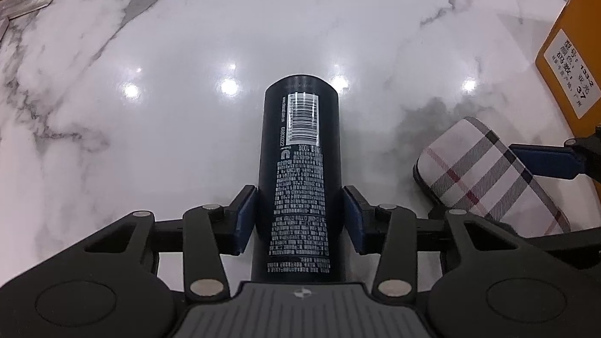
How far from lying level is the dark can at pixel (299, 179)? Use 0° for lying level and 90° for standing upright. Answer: 1 degree.
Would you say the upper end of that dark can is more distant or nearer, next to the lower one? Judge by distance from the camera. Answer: More distant.
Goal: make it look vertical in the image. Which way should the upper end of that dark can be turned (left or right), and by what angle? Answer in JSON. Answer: {"turn": "left", "degrees": 1}
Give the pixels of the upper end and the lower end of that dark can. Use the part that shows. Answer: (301, 75) and (298, 283)
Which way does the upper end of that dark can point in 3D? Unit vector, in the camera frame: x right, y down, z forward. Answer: [0.01, -0.90, 0.44]
